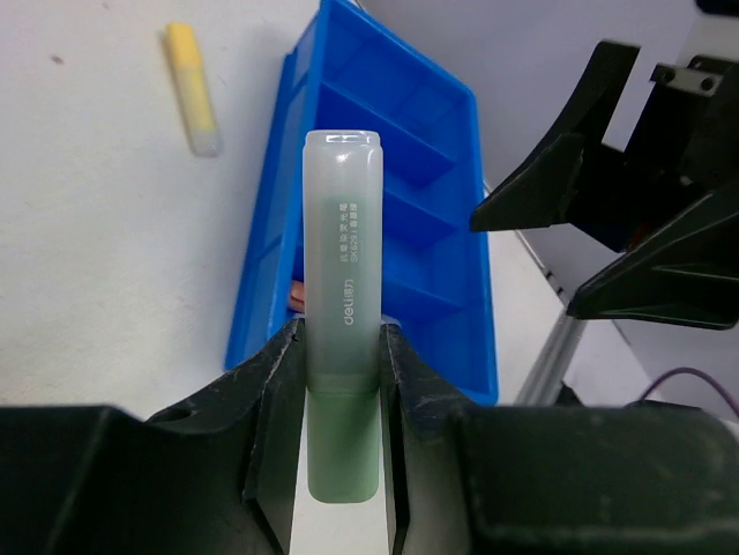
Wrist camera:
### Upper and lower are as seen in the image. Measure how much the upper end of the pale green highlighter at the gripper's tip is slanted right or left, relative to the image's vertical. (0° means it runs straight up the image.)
Right by 1 degree

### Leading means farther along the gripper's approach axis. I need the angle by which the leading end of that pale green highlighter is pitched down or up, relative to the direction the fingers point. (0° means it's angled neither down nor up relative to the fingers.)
Up by 43 degrees

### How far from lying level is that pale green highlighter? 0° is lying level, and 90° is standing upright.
23 degrees

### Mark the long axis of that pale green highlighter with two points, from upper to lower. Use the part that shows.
<345, 130> and <338, 503>

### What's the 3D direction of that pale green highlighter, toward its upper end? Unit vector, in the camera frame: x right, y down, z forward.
[0.02, -1.00, -0.06]

